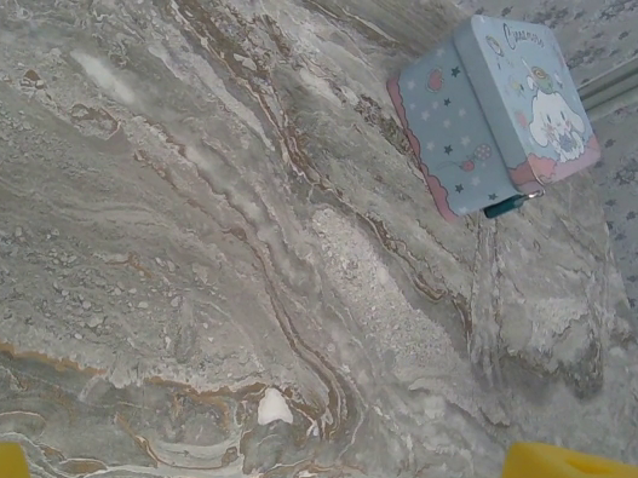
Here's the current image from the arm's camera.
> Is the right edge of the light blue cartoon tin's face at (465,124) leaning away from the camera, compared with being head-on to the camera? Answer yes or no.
no
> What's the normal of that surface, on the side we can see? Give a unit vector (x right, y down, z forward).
(-0.66, 0.24, -0.71)
